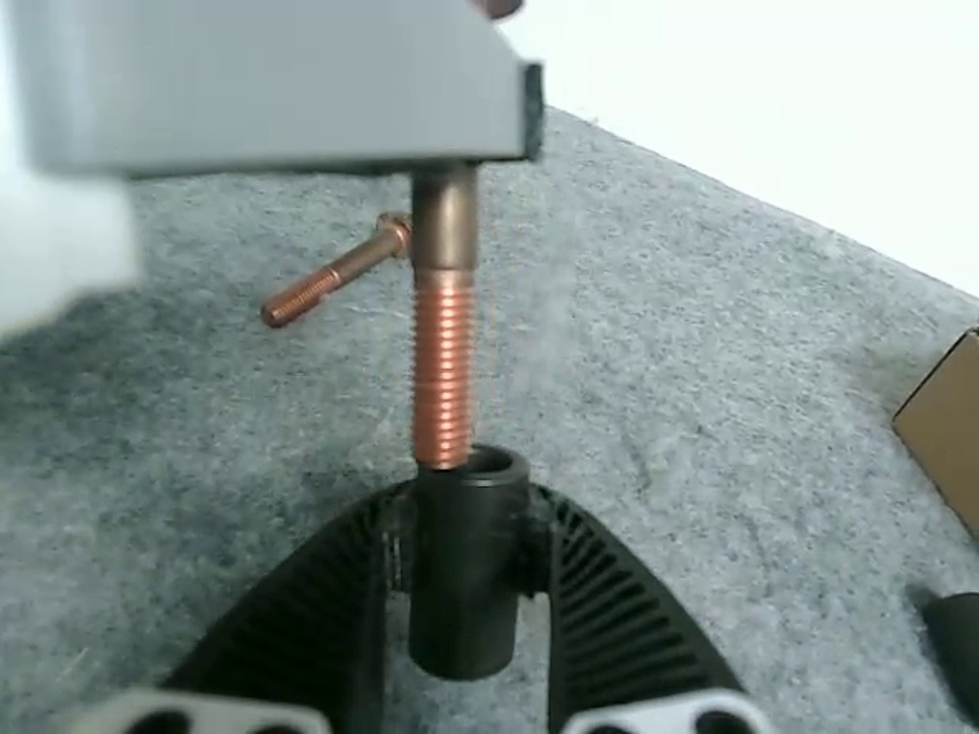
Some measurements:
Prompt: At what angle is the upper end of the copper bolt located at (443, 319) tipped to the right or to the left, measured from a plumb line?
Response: 12 deg left

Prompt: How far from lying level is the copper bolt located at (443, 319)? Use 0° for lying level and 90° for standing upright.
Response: 63 deg

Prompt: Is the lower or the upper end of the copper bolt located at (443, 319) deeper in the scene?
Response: lower

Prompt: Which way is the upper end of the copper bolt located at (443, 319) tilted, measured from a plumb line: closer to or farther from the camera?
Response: farther

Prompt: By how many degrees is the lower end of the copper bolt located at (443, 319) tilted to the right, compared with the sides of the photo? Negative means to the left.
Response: -1

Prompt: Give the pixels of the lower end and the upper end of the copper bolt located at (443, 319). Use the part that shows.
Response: (442, 468) and (444, 164)

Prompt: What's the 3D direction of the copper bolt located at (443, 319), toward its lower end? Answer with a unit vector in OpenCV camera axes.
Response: (-0.03, 0.95, 0.30)

